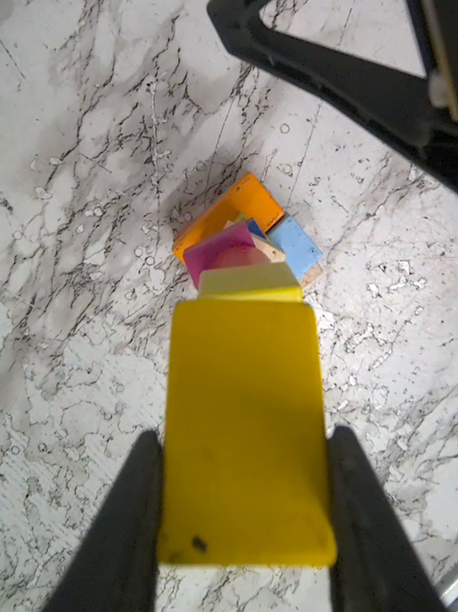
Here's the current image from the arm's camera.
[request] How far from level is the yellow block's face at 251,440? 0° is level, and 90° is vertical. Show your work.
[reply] Normal (right, down, forward): (-0.03, -0.38, -0.92)
Up: (0.06, 0.33, -0.94)
Result: 42 degrees
